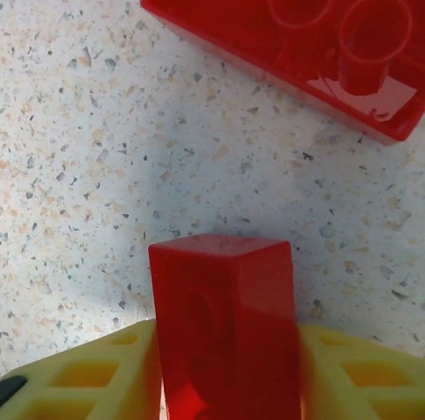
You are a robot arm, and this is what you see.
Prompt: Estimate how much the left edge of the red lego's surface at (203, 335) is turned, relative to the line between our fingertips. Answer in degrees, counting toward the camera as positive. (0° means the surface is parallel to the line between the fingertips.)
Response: -32

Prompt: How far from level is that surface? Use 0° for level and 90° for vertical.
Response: 15 degrees

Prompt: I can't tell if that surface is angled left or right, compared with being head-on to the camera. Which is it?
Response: left

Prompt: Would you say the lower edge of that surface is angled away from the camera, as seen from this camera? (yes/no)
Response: yes

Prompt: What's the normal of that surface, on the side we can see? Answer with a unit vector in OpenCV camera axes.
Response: (-0.57, 0.13, -0.81)

